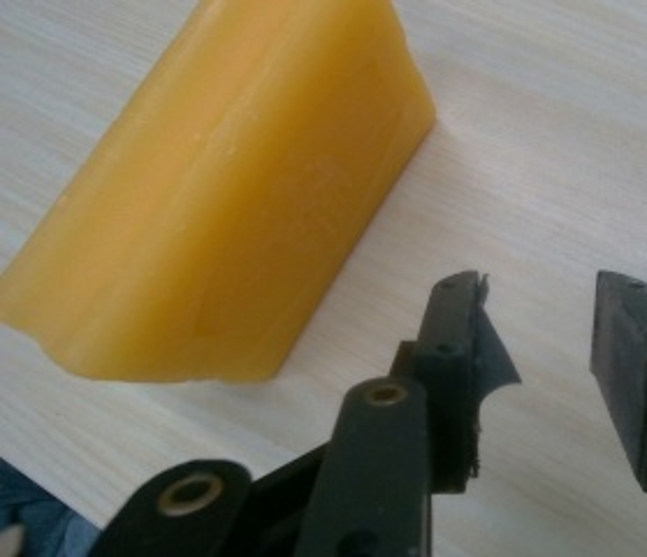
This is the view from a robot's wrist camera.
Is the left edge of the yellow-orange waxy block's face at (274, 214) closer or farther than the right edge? Closer
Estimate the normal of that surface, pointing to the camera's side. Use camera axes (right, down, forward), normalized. x=0.72, y=0.45, z=-0.52
